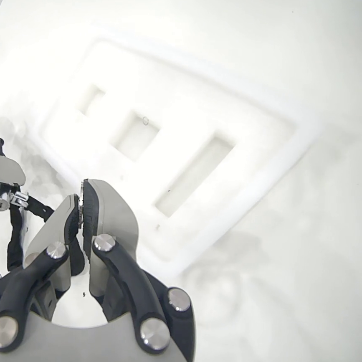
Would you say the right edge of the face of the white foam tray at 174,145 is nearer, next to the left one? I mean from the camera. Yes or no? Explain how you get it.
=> Normal (right, down, forward): [-0.13, -0.15, -0.98]
Result: yes
